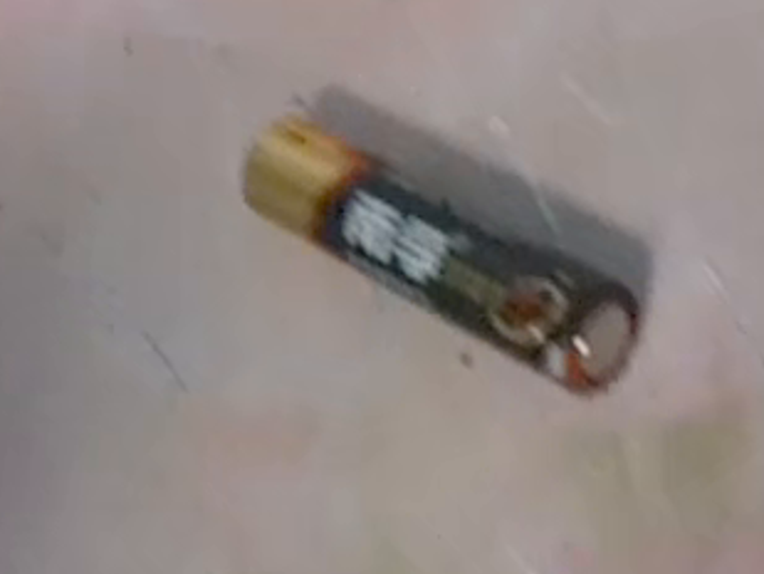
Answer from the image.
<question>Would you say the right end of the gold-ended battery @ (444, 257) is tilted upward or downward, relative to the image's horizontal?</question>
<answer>Downward</answer>
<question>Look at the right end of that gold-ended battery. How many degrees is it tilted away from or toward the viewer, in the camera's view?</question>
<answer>39 degrees toward the viewer</answer>
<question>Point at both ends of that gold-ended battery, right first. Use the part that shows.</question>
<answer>(629, 358) and (249, 150)</answer>
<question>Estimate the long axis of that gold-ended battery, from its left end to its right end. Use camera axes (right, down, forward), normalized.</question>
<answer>[0.68, 0.37, -0.63]</answer>
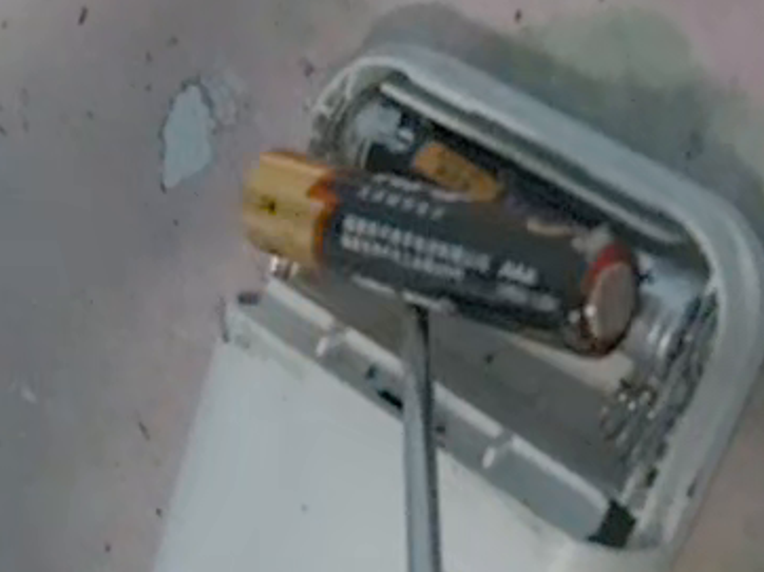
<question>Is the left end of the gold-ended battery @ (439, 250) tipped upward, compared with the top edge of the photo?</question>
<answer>Yes</answer>
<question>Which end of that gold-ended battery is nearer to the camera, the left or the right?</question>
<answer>The right end</answer>
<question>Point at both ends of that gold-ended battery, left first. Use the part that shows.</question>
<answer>(242, 193) and (635, 306)</answer>
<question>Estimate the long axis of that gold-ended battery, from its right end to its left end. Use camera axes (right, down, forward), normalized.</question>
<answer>[-0.86, -0.24, 0.46]</answer>
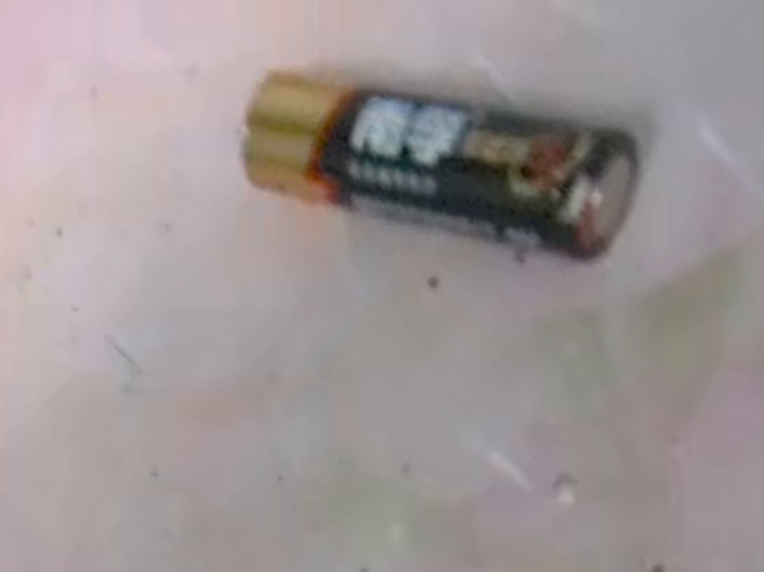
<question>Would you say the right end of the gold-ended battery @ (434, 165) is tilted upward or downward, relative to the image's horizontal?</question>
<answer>Downward</answer>
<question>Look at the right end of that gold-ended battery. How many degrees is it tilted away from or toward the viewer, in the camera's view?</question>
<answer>30 degrees toward the viewer</answer>
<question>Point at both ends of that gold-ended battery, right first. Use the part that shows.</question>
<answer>(629, 207) and (245, 124)</answer>
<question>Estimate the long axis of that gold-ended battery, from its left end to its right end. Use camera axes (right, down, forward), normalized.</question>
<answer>[0.83, 0.24, -0.51]</answer>
